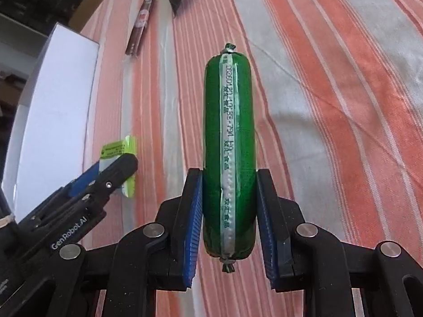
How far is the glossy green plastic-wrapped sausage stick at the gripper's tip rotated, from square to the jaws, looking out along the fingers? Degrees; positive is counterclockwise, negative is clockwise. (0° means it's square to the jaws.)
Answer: 2
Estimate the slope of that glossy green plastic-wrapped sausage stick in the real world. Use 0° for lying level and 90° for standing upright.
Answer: 3°
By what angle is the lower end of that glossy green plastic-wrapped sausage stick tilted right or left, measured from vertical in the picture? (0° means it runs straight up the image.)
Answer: 2° right
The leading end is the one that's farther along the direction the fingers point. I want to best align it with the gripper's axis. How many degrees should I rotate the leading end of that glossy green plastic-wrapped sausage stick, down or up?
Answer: turn it 53° down
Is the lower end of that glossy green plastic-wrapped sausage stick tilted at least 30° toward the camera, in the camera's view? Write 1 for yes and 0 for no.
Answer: 0
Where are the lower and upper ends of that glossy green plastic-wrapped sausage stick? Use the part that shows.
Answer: (232,272) and (226,42)
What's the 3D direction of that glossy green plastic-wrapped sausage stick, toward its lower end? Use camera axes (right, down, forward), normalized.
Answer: x=0.01, y=0.98, z=-0.20
